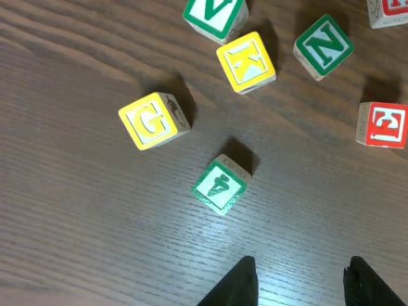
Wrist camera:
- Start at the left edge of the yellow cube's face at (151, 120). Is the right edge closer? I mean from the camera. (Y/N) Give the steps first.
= Normal (right, down, forward): (-0.25, 0.13, -0.96)
Result: Y
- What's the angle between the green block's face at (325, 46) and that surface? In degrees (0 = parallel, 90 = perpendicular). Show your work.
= Normal (right, down, forward): (-0.24, 0.14, -0.96)
Other normal: (-0.25, 0.13, -0.96)
Result: 0°.
